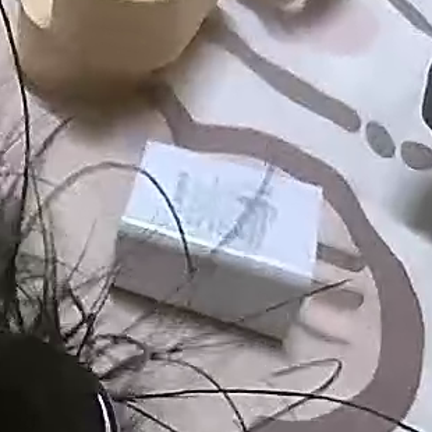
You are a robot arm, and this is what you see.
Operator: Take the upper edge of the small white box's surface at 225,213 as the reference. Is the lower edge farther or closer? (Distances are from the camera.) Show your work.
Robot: Normal (right, down, forward): (0.20, -0.67, -0.72)
Result: closer
